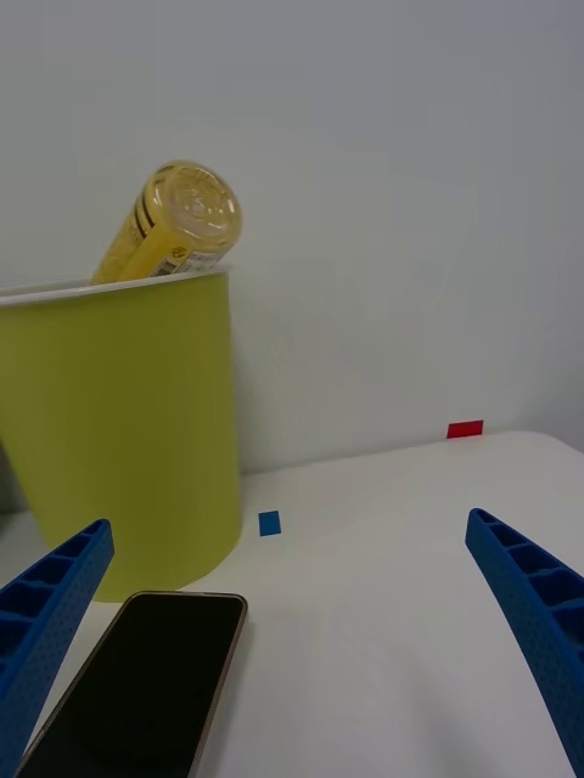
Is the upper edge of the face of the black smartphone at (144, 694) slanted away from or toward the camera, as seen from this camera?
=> away from the camera
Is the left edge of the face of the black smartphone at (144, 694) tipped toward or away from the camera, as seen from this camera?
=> away from the camera
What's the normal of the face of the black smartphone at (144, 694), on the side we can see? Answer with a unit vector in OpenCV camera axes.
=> (-0.10, -0.95, -0.31)
